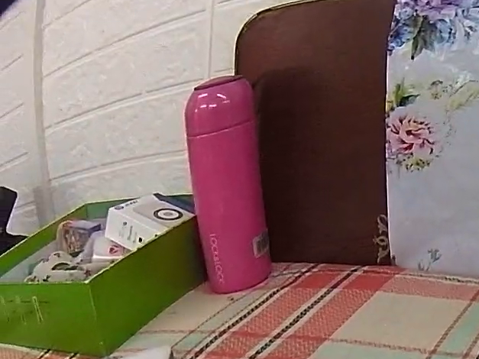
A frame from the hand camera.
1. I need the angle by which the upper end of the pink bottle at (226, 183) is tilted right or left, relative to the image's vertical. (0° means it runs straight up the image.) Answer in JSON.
{"direction": "left", "degrees": 8}
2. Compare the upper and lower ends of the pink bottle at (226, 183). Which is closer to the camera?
upper
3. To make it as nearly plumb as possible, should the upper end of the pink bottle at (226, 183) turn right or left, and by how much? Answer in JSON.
{"turn": "right", "degrees": 2}
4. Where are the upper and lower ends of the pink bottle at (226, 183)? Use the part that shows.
(215, 77) and (245, 289)
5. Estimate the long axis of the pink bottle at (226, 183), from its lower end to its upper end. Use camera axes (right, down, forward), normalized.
x=-0.20, y=-0.96, z=-0.20
